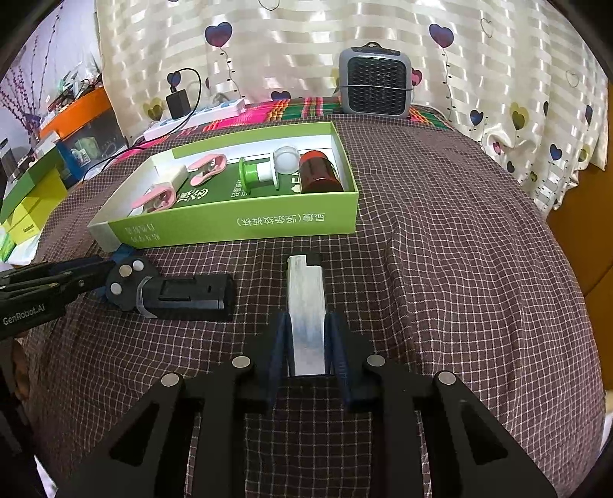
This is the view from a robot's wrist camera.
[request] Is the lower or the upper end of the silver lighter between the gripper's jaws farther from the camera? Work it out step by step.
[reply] Ends: lower [311, 375]; upper [305, 254]
Axis, upper to lower (right, down, forward): [0.04, 0.77, -0.64]
Result: upper
